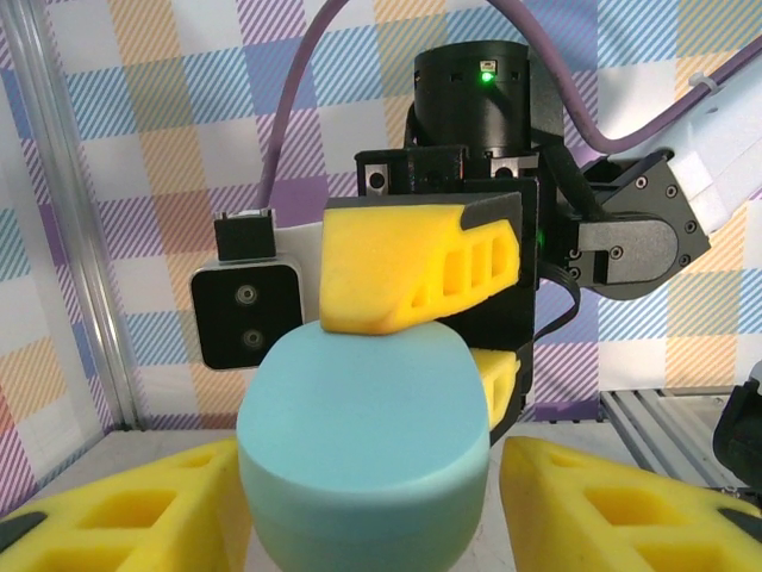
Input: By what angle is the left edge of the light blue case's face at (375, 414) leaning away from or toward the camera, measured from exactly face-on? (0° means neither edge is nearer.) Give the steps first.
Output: Normal (right, down, forward): x=-0.02, y=-0.89, z=-0.45
Result: Away by 2 degrees.
